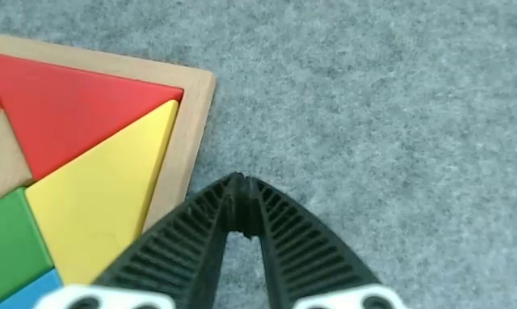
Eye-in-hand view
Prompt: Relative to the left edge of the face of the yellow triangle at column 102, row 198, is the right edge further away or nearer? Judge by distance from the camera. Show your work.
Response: Normal (right, down, forward): (-0.09, -0.16, -0.98)
Result: Nearer

